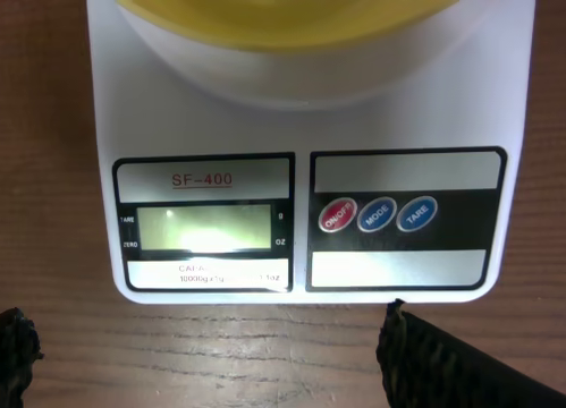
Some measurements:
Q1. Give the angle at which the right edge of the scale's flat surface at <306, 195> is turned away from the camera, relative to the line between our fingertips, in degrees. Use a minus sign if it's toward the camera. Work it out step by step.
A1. Normal (right, down, forward): x=0.12, y=0.25, z=-0.96
Line between the fingertips: x=0.98, y=0.01, z=0.20
Result: -4

